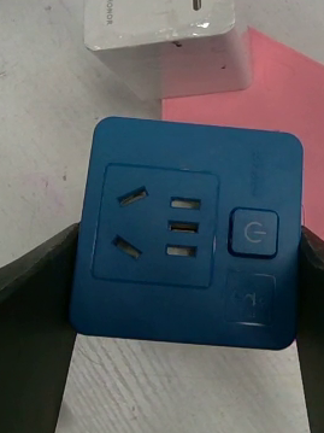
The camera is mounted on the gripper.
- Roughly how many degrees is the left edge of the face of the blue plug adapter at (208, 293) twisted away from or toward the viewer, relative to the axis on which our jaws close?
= 2 degrees toward the viewer
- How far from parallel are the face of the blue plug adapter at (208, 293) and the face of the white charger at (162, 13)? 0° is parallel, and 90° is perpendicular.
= 13 degrees
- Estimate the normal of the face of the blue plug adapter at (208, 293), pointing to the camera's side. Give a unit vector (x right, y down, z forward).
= [-0.06, -0.21, -0.98]
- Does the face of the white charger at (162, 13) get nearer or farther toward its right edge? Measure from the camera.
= nearer
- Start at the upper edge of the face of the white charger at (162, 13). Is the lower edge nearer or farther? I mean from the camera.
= nearer
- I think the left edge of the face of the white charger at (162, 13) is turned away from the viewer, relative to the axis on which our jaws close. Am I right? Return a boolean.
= true
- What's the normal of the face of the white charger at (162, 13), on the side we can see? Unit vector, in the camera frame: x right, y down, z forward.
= [-0.27, -0.11, -0.96]
